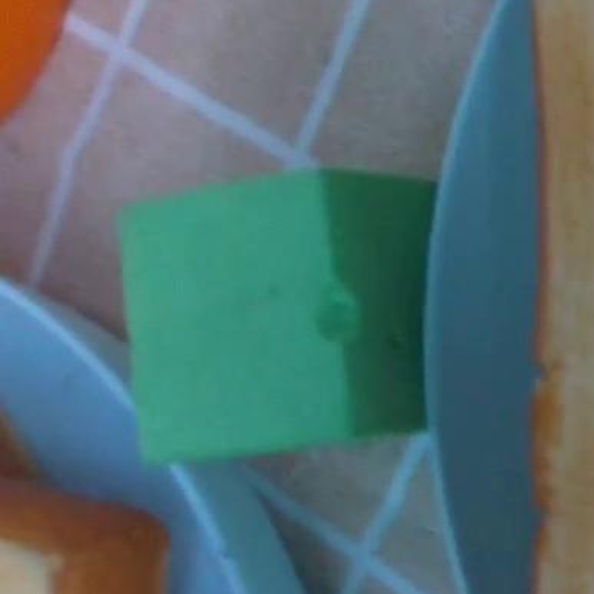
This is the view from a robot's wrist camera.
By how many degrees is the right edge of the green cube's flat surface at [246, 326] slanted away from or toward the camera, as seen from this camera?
44° toward

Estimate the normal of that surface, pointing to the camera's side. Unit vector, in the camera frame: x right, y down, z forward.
x=-0.67, y=0.05, z=-0.74

